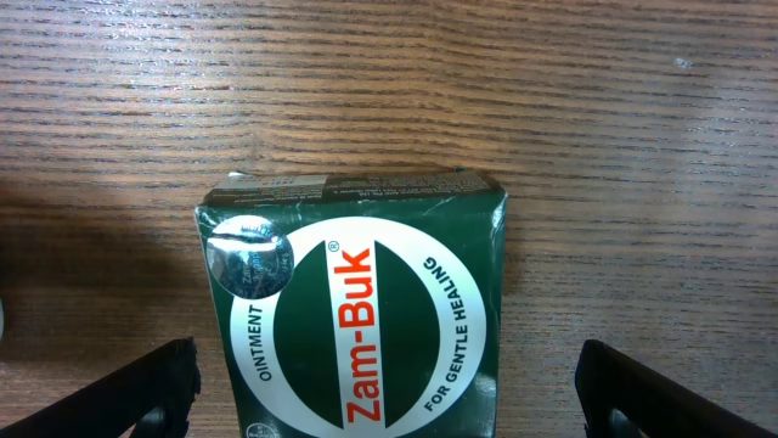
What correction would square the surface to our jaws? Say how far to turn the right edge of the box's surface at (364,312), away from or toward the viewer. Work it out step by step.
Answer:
Normal (right, down, forward): [0.04, 0.28, -0.96]
Line between the fingertips: [1.00, 0.01, 0.00]
Result: Turn it toward the viewer by 2 degrees
